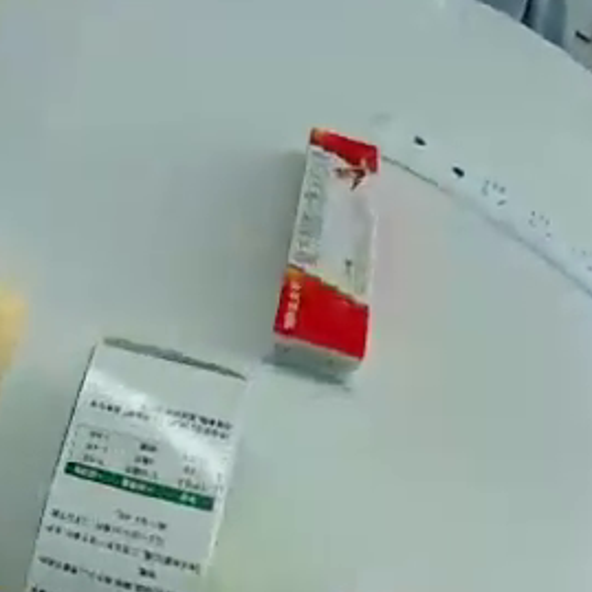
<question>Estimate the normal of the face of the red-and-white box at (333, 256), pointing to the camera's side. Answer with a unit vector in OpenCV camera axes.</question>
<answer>x=0.24, y=-0.53, z=-0.82</answer>
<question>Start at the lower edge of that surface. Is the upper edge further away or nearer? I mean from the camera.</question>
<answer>further away</answer>
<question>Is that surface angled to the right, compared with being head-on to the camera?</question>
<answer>yep</answer>
